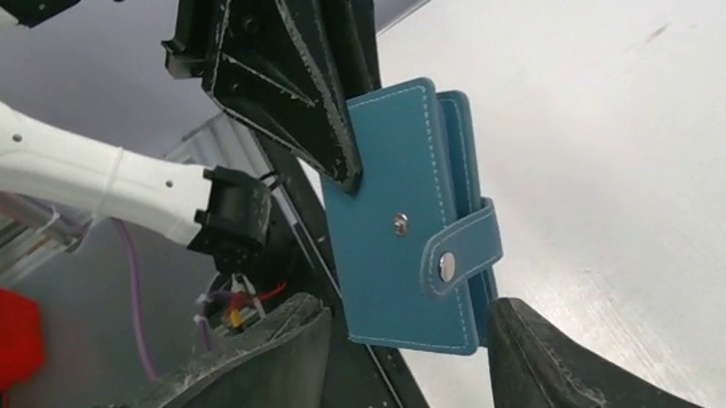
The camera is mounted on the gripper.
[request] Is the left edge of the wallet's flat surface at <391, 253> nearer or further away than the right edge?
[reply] further away
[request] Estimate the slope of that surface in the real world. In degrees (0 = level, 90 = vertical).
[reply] 43°
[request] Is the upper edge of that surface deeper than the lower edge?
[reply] no
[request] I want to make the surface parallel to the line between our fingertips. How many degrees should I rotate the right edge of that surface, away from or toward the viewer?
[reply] turn it 40° away from the viewer
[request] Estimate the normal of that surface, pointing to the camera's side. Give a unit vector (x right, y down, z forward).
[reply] [-0.71, 0.18, -0.68]
